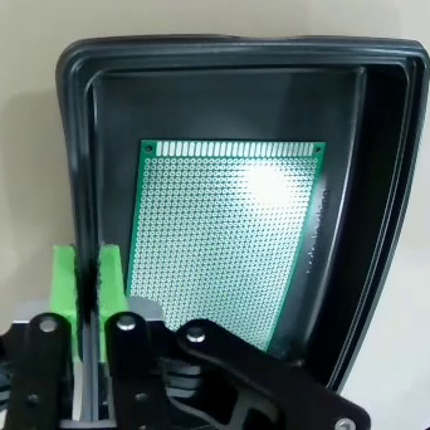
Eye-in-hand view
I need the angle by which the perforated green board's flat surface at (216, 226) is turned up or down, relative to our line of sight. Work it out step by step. Normal (right, down, forward): x=0.38, y=0.45, z=-0.81
Result: down by 31 deg
